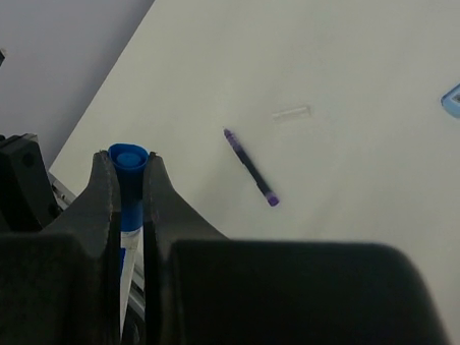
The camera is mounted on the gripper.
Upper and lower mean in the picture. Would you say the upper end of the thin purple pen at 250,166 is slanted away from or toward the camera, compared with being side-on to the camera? away from the camera
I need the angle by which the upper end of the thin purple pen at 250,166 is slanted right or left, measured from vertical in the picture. 34 deg left
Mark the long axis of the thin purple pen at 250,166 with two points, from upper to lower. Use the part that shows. 225,128 and 276,205
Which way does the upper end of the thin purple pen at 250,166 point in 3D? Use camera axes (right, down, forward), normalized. x=-0.41, y=-0.70, z=0.59
